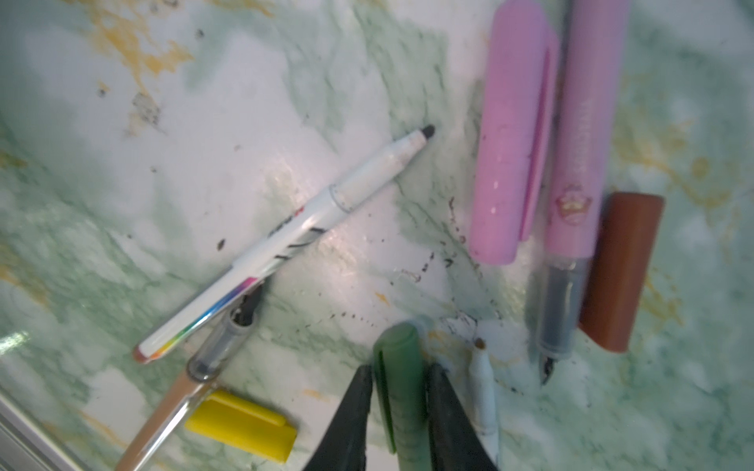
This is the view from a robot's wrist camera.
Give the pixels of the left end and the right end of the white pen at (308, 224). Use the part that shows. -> (137, 360) and (433, 126)
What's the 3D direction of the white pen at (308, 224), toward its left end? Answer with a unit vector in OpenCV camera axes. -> [-0.79, 0.54, 0.27]
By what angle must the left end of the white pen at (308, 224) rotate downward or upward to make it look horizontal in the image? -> turn it 38 degrees up
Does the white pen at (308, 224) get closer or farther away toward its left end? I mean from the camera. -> farther away
